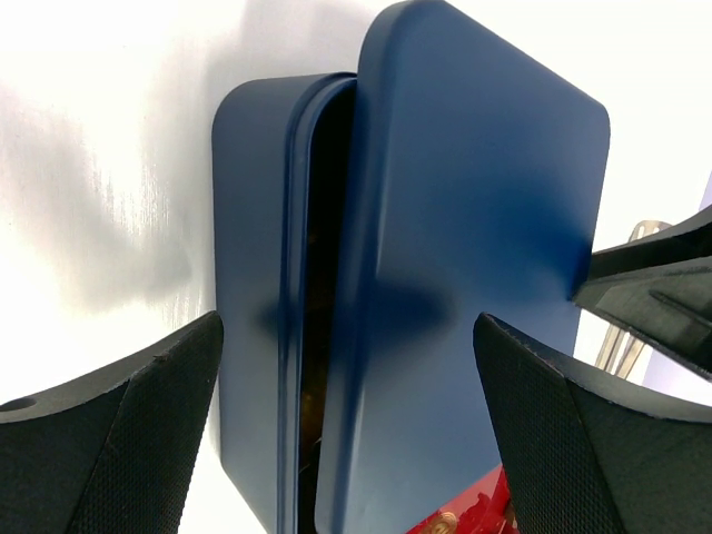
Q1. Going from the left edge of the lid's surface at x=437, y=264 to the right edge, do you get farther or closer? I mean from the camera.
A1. farther

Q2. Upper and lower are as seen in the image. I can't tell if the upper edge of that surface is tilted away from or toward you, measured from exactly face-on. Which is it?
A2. toward

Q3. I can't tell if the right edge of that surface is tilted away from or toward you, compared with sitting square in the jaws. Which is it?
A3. away

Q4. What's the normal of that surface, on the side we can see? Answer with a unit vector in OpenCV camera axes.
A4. x=0.65, y=0.24, z=-0.72

